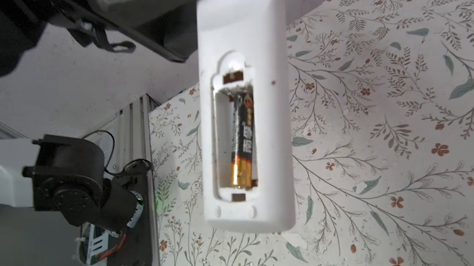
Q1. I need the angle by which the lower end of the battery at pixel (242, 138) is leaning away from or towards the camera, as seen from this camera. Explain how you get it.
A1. Ends: lower (241, 188); upper (243, 85)
Axis, upper to lower (right, down, forward): (-0.03, 0.97, -0.25)
Result: towards the camera by 14 degrees

